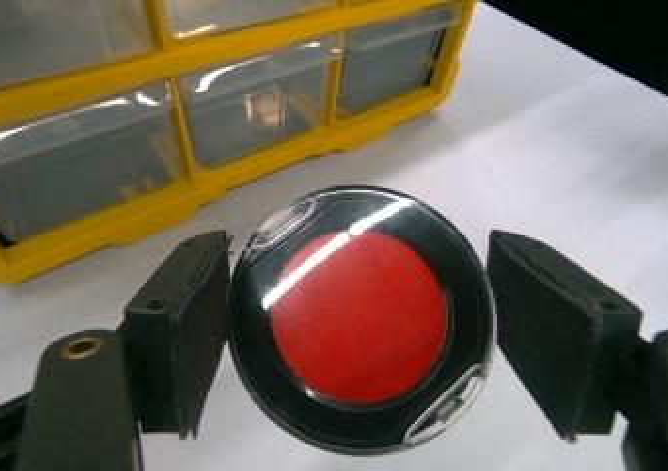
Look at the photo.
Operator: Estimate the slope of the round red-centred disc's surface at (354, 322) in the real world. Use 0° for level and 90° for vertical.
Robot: 20 deg
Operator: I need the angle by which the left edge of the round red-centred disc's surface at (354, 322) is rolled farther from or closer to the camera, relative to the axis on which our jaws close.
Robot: 0 deg
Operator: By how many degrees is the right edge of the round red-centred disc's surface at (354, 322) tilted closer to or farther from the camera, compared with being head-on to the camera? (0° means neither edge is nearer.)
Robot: 6 deg farther from the camera
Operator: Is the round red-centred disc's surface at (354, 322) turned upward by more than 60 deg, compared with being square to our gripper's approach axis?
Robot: No
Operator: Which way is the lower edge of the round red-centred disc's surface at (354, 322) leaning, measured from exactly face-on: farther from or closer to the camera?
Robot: Closer to the camera
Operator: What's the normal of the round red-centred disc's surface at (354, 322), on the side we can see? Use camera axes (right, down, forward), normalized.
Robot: (0.05, -0.33, -0.94)
